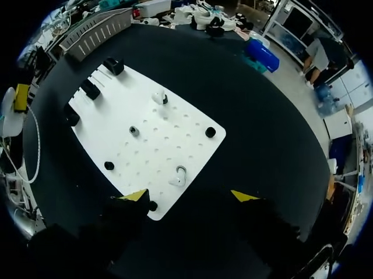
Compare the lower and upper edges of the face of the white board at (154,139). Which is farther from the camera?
the upper edge
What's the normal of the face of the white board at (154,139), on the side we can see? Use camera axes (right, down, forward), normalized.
x=0.04, y=-0.22, z=-0.98
